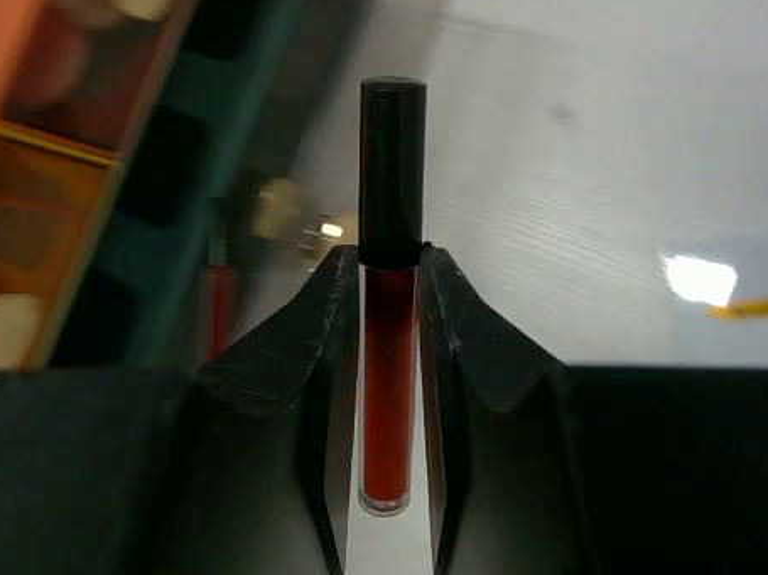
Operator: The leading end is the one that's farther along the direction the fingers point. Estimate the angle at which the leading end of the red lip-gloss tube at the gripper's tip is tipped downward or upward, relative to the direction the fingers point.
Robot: Up by 55 deg
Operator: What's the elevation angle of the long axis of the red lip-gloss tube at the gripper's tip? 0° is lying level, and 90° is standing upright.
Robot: 26 deg
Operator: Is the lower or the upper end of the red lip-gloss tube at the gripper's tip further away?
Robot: Lower
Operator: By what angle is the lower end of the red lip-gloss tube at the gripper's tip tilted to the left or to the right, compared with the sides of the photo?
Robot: 0 deg
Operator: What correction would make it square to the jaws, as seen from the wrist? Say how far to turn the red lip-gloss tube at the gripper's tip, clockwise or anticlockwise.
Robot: Turn it anticlockwise by 1 deg
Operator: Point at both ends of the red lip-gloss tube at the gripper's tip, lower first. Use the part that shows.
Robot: (389,515) and (389,78)
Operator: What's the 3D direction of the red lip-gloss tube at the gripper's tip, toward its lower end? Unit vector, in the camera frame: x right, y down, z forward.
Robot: (0.00, 0.91, 0.41)
